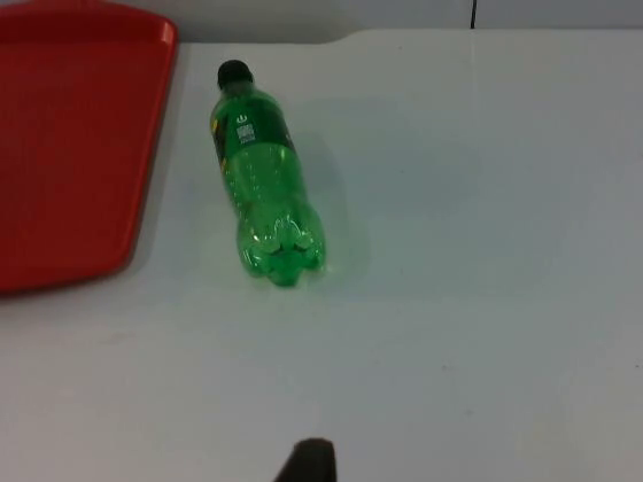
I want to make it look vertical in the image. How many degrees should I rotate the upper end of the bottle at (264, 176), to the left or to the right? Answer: Turn it 16° right.
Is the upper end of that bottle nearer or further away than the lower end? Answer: Further away.
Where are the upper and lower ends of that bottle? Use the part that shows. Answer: (230, 60) and (294, 284)
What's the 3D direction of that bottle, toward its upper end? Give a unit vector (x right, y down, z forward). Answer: (-0.25, -0.78, 0.58)
